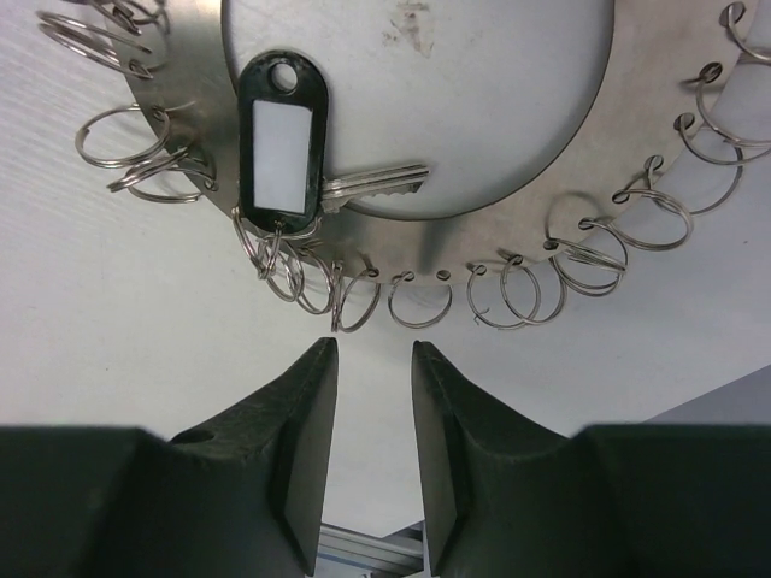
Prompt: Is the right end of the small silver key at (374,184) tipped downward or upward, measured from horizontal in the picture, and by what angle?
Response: 11 degrees up

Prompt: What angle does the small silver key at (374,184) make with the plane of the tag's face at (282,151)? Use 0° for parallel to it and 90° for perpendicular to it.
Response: 4 degrees

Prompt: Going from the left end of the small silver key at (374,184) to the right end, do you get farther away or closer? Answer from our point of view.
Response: closer

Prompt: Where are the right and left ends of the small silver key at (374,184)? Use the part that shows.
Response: (430,174) and (319,194)

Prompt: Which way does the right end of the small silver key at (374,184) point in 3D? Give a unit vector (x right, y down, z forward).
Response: x=0.97, y=-0.14, z=-0.20

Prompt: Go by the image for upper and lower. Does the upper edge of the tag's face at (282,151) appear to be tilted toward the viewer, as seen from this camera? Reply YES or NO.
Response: YES

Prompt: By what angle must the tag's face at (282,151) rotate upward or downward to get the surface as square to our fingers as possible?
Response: turn it 11 degrees down

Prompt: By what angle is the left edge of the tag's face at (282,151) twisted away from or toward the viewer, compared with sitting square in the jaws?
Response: 0 degrees

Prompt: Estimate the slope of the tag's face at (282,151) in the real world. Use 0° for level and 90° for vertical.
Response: 9 degrees

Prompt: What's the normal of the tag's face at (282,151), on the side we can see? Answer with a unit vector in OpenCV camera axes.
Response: x=0.01, y=0.63, z=-0.77

